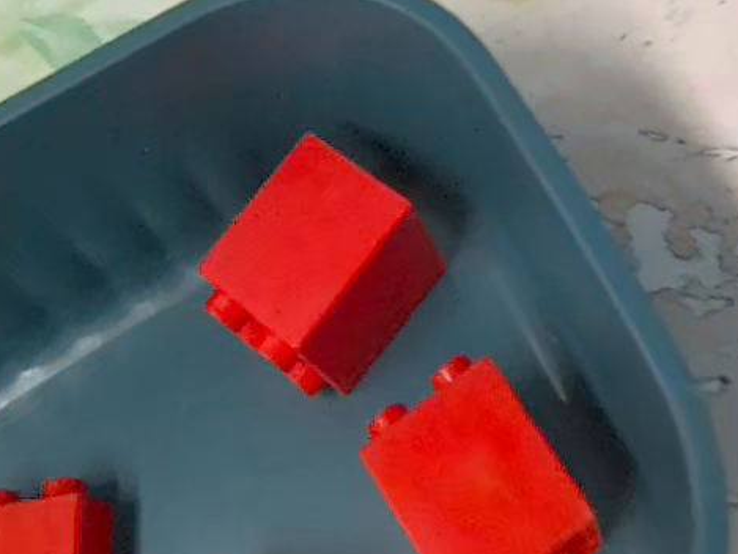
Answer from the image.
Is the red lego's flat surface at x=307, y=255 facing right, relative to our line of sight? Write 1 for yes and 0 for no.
0
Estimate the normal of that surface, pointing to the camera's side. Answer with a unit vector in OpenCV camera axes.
[-0.31, -0.35, -0.89]
